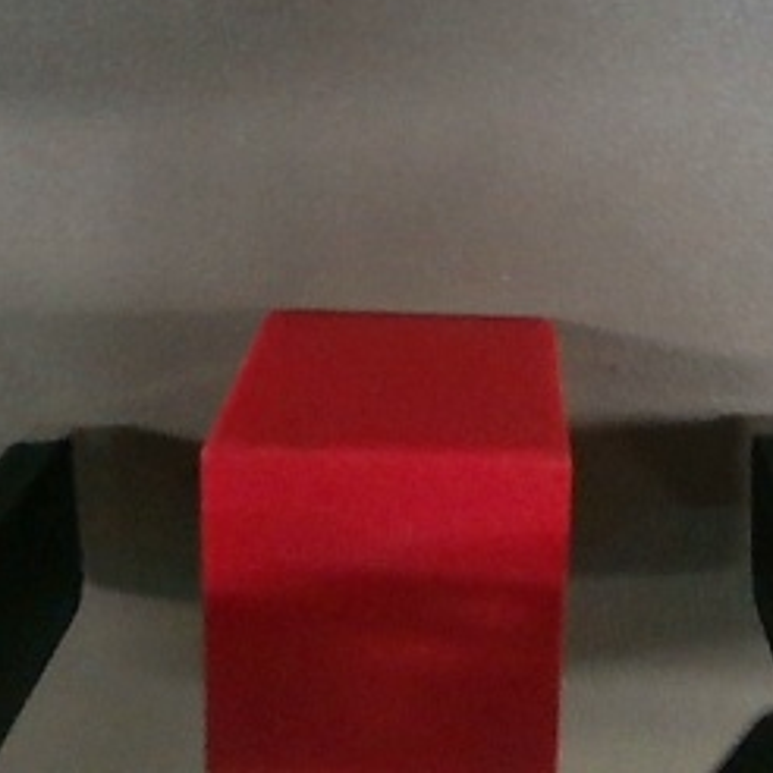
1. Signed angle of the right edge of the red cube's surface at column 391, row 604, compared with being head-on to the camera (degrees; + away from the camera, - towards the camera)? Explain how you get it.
Normal (right, down, forward): x=-0.10, y=0.40, z=-0.91
Result: -6
